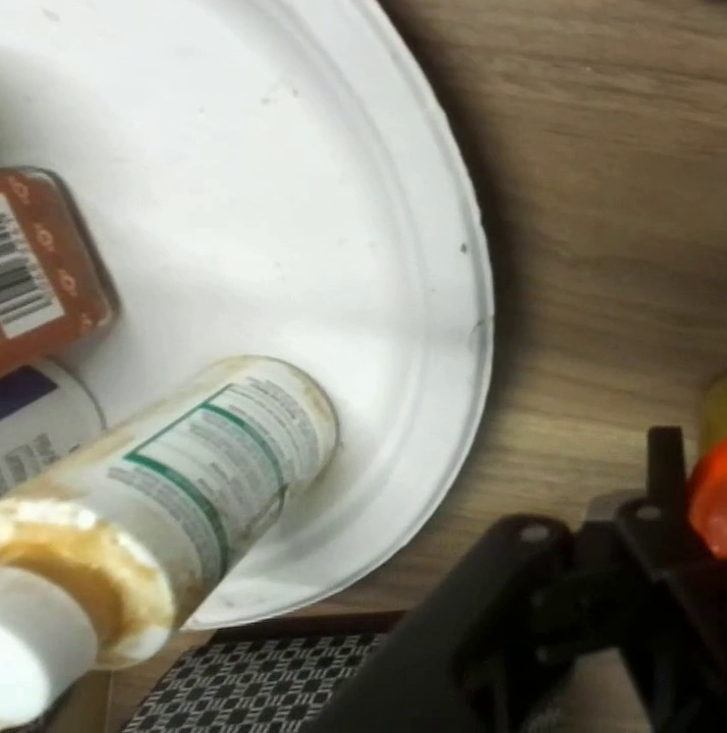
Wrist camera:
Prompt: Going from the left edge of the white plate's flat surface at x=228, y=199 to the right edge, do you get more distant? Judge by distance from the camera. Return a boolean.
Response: False

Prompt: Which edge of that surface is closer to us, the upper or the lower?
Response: Upper.

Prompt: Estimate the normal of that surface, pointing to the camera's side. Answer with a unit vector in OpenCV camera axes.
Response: x=-0.39, y=0.39, z=-0.83

